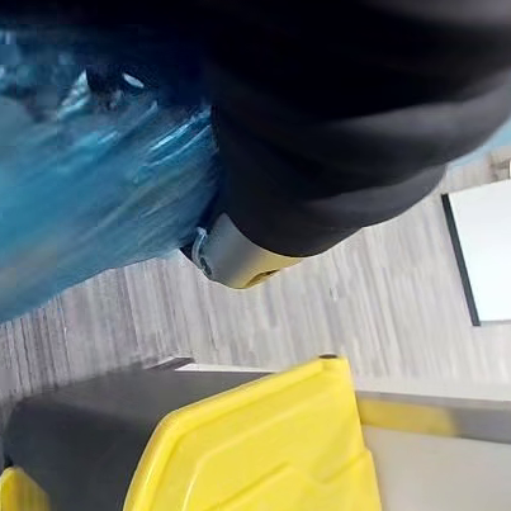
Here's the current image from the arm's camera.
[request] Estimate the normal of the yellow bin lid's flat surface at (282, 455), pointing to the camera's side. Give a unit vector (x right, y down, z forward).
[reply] (0.75, -0.18, -0.63)
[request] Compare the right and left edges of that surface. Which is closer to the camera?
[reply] left
